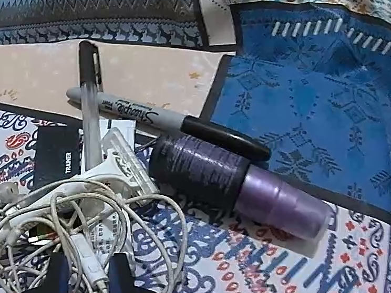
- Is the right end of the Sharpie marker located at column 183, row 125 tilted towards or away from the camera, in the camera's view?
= towards the camera
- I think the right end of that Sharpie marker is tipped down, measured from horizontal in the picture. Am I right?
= yep
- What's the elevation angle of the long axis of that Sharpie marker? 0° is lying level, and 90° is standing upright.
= 1 degree
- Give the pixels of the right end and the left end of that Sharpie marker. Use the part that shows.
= column 270, row 154 and column 95, row 100
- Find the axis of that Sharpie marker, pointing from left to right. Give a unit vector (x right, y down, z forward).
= [0.92, 0.29, -0.27]
